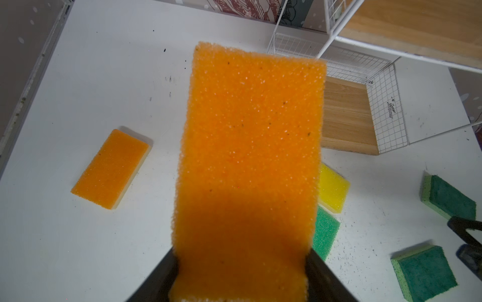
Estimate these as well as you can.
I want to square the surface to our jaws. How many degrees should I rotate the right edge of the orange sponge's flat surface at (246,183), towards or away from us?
turn it towards us by 1°

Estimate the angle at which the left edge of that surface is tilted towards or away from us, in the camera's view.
towards by 4°

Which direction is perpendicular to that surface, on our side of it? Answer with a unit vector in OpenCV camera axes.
(0.03, -0.04, -1.00)

